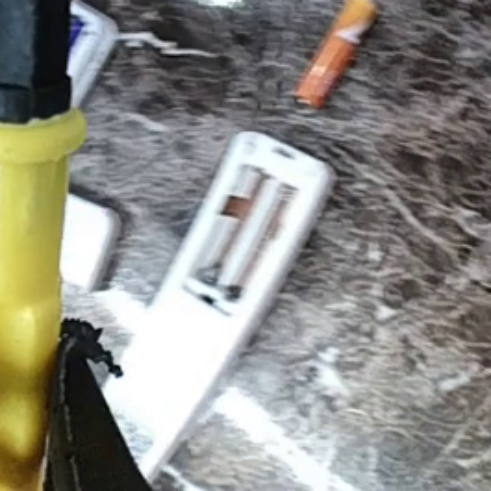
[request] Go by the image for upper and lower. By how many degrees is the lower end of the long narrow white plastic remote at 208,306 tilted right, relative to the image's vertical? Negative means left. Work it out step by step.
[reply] Ends: lower 113,458; upper 289,146
Result: -30
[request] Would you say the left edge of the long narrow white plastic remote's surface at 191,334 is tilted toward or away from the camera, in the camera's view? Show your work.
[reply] Normal (right, down, forward): x=-0.29, y=0.02, z=-0.96
Result: Away from the camera.
